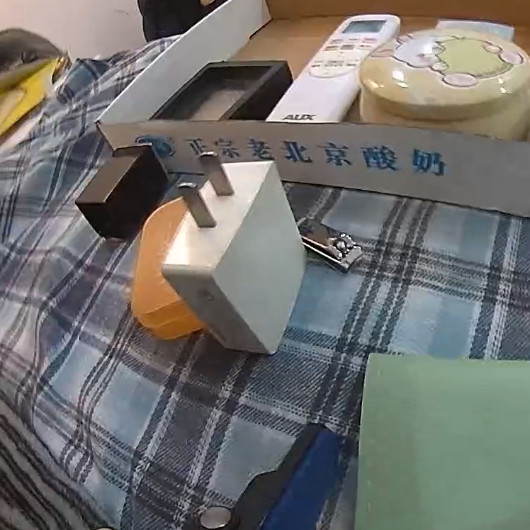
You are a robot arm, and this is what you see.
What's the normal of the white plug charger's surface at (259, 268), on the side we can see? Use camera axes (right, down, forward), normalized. (0.85, 0.11, -0.52)
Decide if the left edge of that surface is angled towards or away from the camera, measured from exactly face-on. towards
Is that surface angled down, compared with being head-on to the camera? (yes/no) yes
